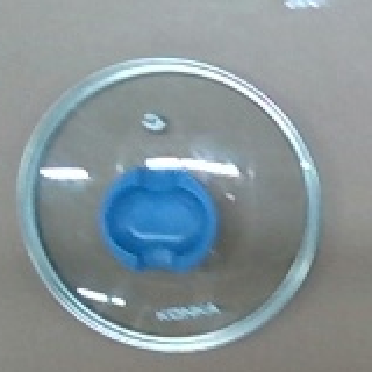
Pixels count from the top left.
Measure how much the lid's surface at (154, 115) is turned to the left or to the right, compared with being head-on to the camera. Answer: 9° left
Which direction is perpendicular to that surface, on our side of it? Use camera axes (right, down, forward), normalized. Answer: (-0.12, 0.11, -0.99)
